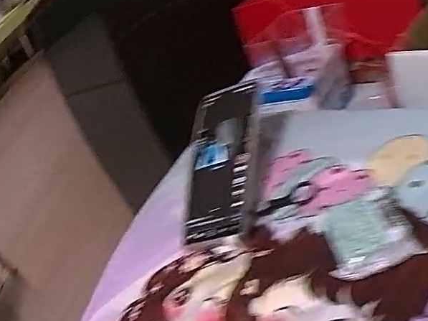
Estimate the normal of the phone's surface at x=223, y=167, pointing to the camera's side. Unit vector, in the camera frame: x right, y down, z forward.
[-0.59, -0.45, -0.67]
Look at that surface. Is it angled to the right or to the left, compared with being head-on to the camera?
left
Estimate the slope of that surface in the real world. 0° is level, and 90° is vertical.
21°
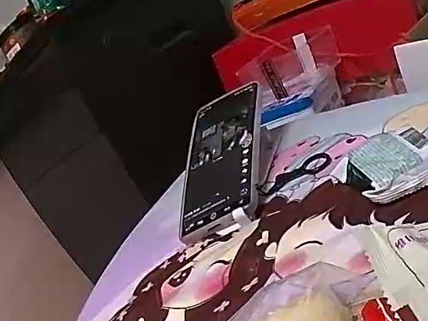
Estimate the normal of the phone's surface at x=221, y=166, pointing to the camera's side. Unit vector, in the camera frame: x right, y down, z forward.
[-0.58, -0.58, -0.58]
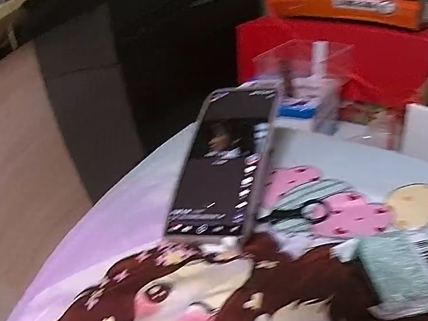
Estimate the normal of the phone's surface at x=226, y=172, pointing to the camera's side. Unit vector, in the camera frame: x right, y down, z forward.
[-0.34, -0.57, -0.75]
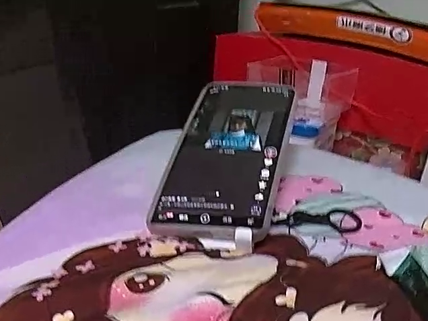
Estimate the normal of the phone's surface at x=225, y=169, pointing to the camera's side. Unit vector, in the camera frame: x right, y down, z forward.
[-0.14, -0.71, -0.69]
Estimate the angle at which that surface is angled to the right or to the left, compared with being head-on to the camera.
left by 9°
